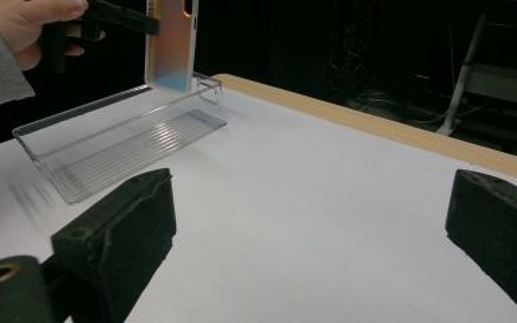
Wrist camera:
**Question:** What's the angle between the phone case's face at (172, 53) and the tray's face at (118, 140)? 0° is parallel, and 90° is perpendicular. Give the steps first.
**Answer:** Normal (right, down, forward): x=-0.39, y=0.31, z=-0.87
Other normal: x=-0.10, y=-0.80, z=-0.59
Result: 72 degrees

